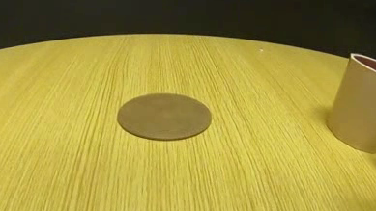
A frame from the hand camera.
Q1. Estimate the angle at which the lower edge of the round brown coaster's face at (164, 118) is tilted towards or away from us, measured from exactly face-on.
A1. 59° towards us

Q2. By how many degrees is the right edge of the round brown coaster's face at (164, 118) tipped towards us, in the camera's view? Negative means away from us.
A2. -4

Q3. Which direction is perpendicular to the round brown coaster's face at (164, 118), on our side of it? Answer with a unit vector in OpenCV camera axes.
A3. (0.08, -0.88, -0.46)

